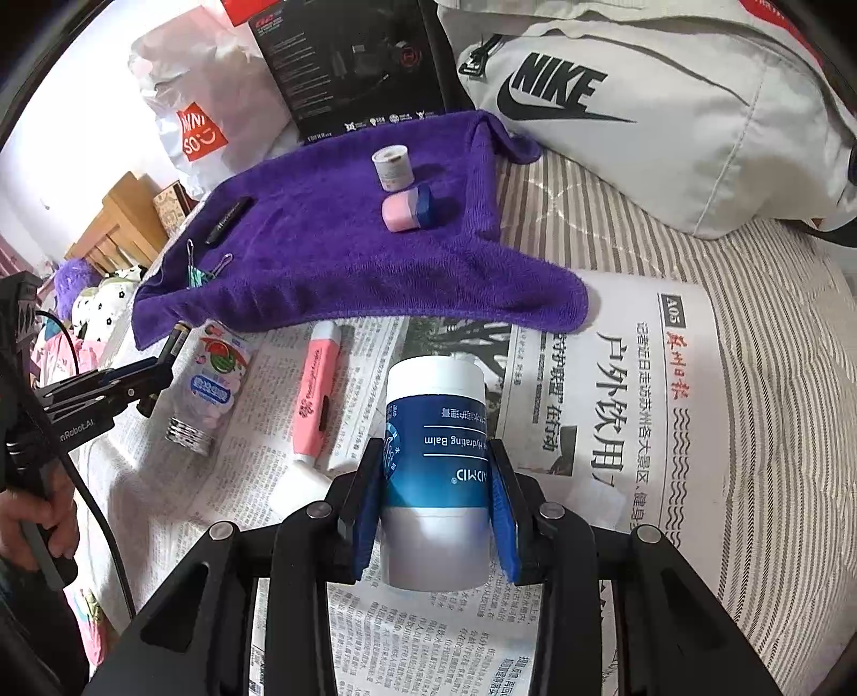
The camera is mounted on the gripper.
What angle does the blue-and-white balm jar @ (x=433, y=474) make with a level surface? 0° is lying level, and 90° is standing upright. 8 deg
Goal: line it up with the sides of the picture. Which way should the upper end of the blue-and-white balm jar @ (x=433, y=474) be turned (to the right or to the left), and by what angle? turn it left by 2 deg
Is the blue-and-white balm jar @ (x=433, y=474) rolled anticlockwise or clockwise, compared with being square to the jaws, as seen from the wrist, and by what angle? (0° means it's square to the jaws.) clockwise by 2 deg
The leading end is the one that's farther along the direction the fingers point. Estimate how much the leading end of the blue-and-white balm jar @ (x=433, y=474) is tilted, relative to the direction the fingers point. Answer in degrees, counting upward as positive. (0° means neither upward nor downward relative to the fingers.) 54
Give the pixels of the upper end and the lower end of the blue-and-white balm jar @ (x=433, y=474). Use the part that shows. (x=437, y=356) and (x=429, y=591)
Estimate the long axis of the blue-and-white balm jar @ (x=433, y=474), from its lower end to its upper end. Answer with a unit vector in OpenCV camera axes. (0.04, -0.91, 0.41)
